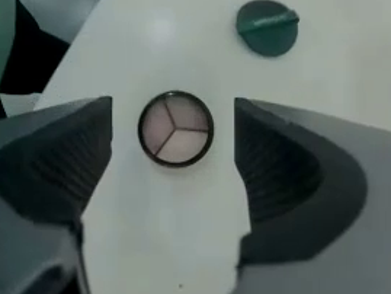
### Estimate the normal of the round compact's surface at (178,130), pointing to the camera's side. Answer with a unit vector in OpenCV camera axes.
x=0.03, y=0.07, z=-1.00

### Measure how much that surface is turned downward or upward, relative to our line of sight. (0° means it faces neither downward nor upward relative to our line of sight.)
0 deg

